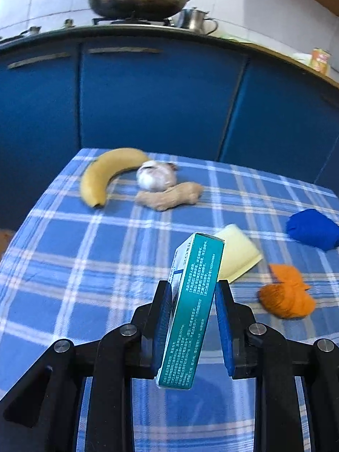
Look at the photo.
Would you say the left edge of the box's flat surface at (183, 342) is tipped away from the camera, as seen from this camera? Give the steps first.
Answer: Normal (right, down, forward): (0.12, -0.28, -0.95)
Result: No.
